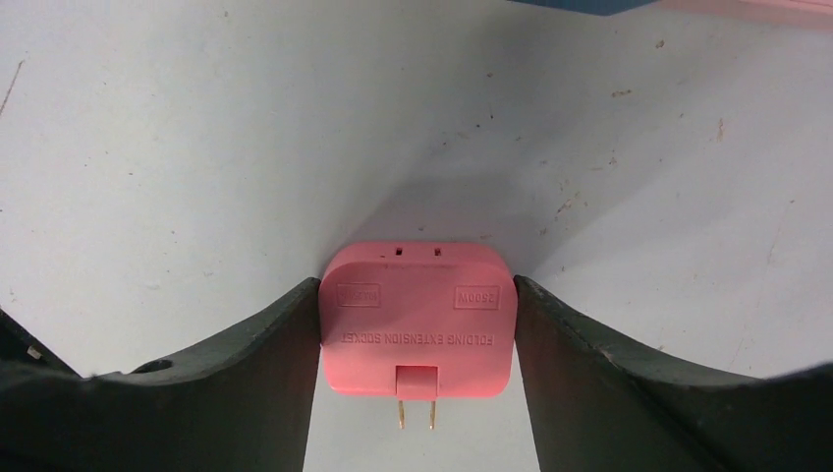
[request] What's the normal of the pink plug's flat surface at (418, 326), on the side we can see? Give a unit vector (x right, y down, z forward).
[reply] [-0.01, 0.25, -0.97]
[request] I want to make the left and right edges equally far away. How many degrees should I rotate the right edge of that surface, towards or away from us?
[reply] 0 deg
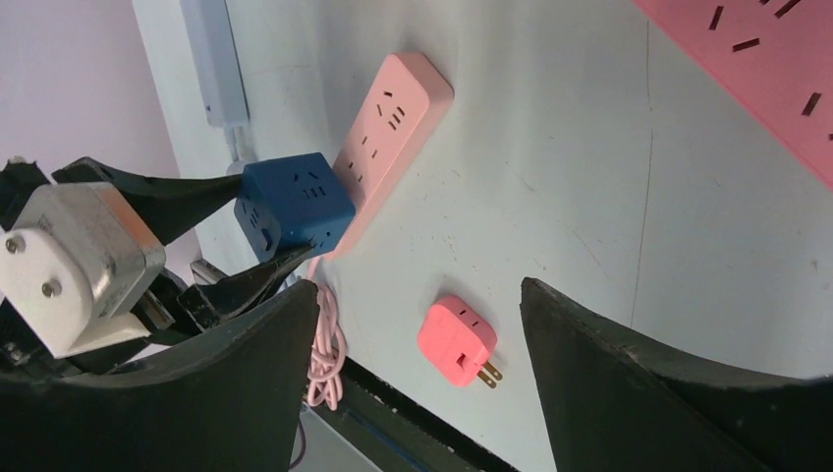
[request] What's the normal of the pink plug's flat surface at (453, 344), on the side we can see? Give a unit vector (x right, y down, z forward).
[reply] [-0.66, 0.33, -0.67]
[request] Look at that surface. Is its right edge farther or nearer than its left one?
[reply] nearer
